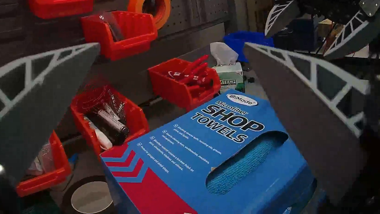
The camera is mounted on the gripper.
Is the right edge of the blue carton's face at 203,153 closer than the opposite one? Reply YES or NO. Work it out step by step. Normal (right, down, forward): [-0.11, -0.87, -0.48]
Result: YES
